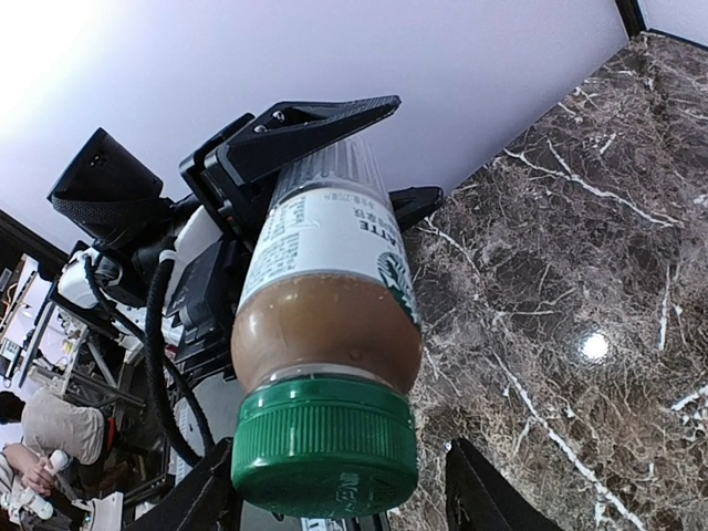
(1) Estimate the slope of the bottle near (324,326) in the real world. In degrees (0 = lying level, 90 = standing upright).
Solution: 3 degrees.
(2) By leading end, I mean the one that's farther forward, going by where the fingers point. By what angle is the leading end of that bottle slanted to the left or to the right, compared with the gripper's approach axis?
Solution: 0 degrees.
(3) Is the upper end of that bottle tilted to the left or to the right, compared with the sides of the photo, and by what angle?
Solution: 2 degrees right.
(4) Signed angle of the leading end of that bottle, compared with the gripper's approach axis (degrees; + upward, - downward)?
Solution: 19
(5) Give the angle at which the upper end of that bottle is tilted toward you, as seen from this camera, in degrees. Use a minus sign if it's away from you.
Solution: -49
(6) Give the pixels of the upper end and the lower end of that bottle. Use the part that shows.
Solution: (332,135) and (320,517)
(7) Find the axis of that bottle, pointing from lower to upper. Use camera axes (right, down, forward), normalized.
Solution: (-0.03, -0.70, 0.71)
